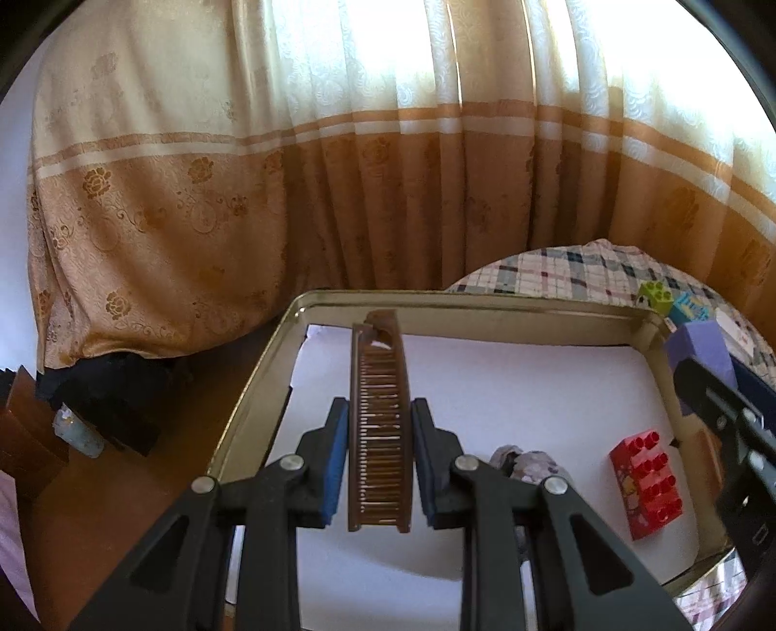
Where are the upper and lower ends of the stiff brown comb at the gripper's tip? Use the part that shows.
[376, 310] and [381, 533]
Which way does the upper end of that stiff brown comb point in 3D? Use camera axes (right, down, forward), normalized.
[-0.04, -0.77, 0.64]
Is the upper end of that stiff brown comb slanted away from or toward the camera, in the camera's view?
Away.
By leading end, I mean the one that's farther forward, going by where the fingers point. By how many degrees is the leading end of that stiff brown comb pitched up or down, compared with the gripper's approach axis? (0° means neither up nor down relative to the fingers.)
38° up.
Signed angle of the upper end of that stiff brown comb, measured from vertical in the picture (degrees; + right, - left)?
-1
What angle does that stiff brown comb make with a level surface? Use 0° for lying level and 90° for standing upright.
9°.
